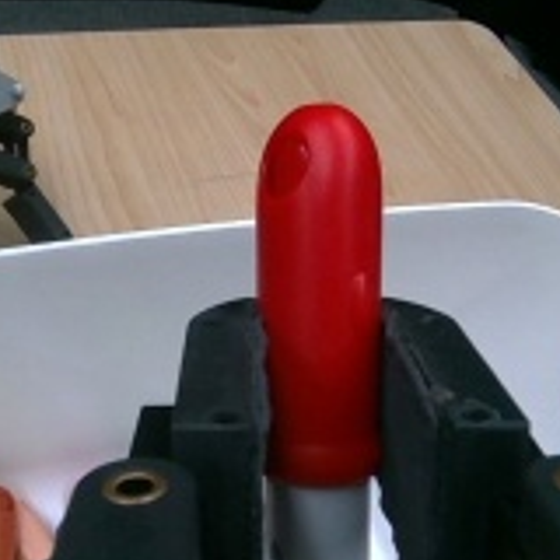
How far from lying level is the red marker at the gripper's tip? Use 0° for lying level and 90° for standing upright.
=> 40 deg
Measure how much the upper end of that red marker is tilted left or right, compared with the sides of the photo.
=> left by 1 deg
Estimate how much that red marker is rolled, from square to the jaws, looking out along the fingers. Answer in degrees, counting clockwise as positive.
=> -2
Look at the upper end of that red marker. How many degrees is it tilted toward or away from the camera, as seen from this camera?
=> toward the camera by 4 deg
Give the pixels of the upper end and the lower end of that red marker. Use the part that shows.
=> (318,106) and (325,484)
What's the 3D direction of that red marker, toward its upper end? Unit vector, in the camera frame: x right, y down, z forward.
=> (-0.02, -1.00, -0.04)
